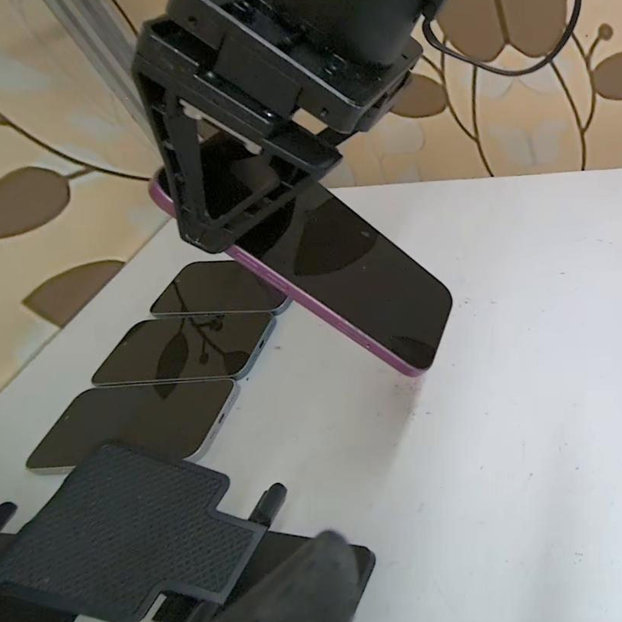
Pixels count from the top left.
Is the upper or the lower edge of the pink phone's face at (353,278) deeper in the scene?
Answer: The upper edge
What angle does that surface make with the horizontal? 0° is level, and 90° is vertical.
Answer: 48°
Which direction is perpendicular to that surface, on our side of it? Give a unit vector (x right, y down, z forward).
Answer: [0.32, -0.56, -0.77]
